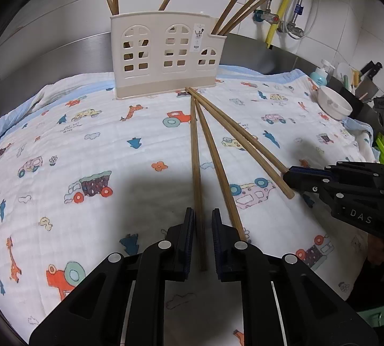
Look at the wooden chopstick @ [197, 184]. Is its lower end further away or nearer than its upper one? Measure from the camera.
nearer
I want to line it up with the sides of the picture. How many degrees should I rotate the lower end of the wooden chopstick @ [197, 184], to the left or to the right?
turn it left by 4°
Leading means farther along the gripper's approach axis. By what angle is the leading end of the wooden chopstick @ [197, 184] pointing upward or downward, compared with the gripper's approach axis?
up by 38°
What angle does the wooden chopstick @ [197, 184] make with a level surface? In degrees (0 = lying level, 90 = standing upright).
1°
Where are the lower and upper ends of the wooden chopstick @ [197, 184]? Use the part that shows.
[203, 271] and [192, 96]
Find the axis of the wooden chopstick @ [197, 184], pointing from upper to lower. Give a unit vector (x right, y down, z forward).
[0.04, 0.80, -0.59]
